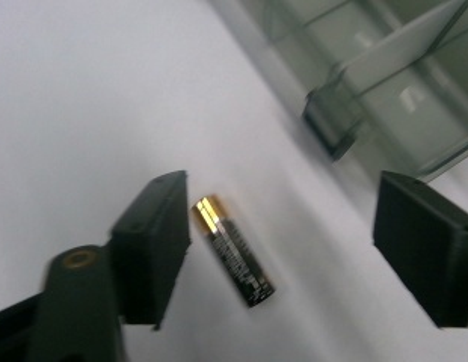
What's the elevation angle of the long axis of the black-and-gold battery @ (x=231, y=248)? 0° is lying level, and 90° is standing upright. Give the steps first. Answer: Ends: lower (x=263, y=299); upper (x=200, y=200)
Axis, upper to lower (right, down, forward): [0.54, 0.80, -0.25]
Up: [-0.10, -0.23, -0.97]
Result: 0 degrees.
